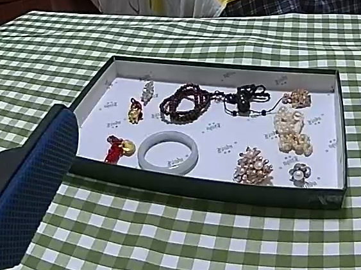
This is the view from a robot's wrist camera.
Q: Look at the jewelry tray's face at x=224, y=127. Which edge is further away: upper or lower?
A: upper
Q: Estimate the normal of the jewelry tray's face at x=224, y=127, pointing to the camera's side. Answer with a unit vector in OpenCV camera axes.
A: x=-0.11, y=-0.72, z=-0.68
